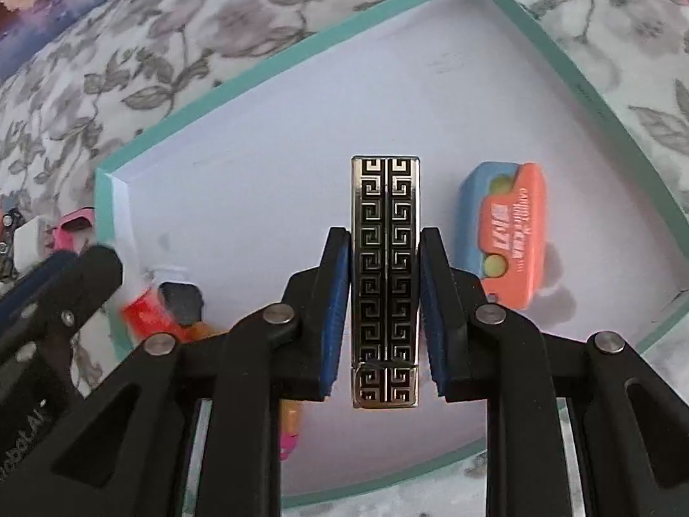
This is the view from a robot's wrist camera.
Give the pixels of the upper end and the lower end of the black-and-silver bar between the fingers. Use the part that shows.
389,156 and 383,408

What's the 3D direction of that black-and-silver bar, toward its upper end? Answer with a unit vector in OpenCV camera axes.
(0.02, -0.99, -0.10)

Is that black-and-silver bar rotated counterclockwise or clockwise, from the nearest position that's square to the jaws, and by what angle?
1° clockwise.

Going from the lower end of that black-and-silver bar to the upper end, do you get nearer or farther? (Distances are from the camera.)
Nearer.

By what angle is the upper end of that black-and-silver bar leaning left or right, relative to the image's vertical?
1° right.

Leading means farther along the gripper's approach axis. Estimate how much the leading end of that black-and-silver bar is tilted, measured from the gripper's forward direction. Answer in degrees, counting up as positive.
63

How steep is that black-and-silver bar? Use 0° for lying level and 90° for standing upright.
15°.

